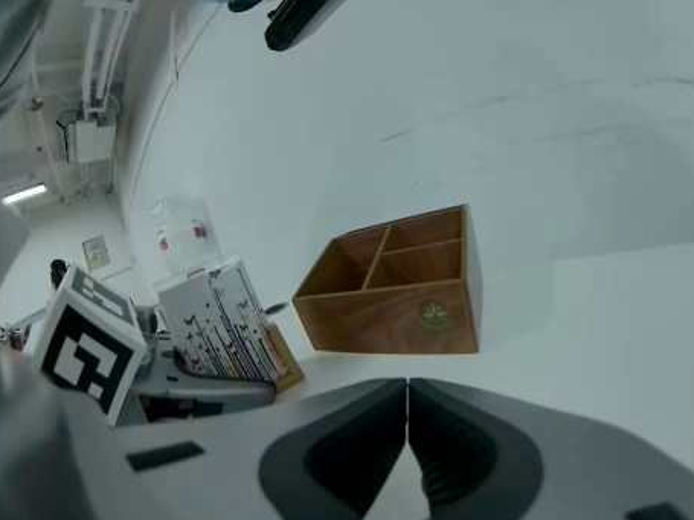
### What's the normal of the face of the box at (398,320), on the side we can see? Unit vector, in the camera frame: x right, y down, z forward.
(-0.50, 0.38, -0.78)

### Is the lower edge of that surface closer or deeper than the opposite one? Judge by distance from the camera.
Deeper.

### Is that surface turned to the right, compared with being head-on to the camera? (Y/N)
N

